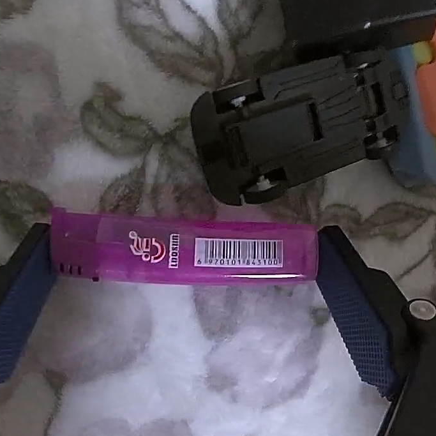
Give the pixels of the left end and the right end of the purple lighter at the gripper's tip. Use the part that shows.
48,241 and 318,254

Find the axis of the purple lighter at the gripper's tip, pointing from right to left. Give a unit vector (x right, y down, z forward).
[-0.99, -0.05, -0.15]

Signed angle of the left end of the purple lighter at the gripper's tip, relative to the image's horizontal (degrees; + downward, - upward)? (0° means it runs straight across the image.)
-3

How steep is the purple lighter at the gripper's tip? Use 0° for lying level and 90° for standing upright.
2°.

